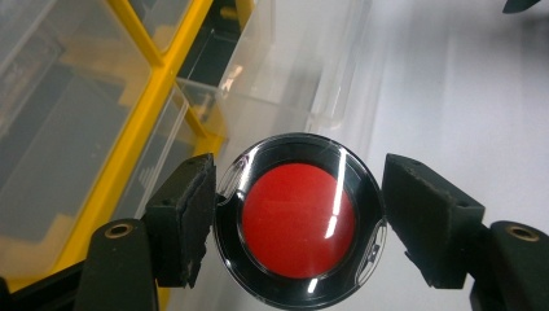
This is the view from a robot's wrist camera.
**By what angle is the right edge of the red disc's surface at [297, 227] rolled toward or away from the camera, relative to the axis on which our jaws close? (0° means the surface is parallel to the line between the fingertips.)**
0°

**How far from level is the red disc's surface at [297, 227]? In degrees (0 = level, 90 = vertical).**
4°

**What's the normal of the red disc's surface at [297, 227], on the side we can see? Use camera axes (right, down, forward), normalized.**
[0.00, -0.30, -0.95]

